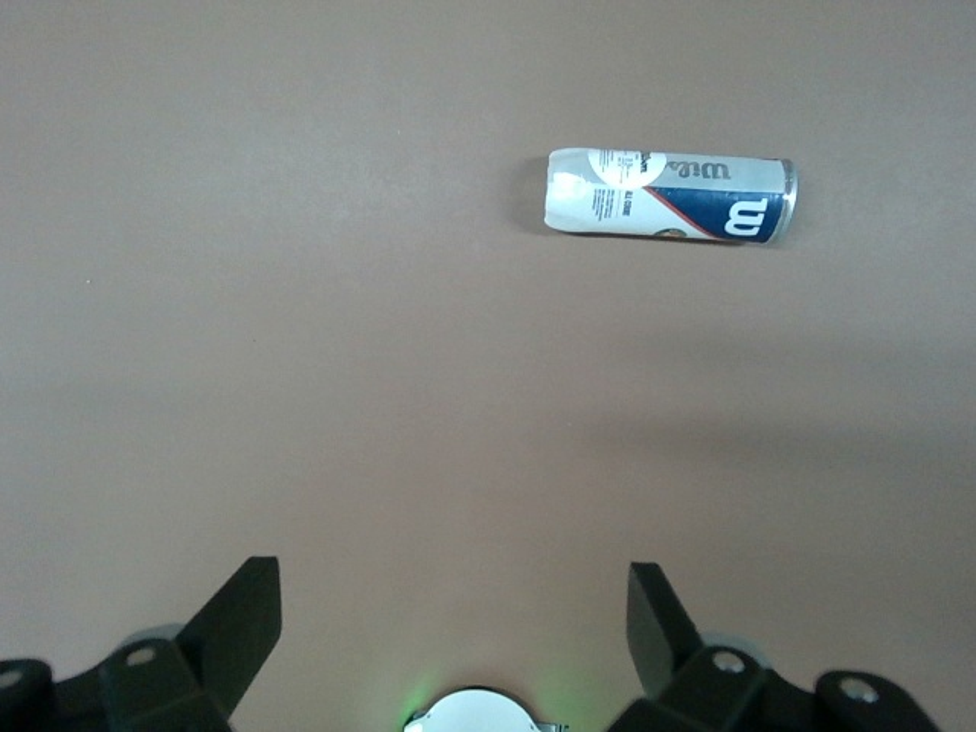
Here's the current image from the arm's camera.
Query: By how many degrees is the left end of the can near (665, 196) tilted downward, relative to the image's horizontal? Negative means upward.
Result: -3
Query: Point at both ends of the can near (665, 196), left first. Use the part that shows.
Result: (546, 190) and (795, 203)
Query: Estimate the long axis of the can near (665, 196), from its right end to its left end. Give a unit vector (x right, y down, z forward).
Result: [-1.00, -0.07, 0.07]
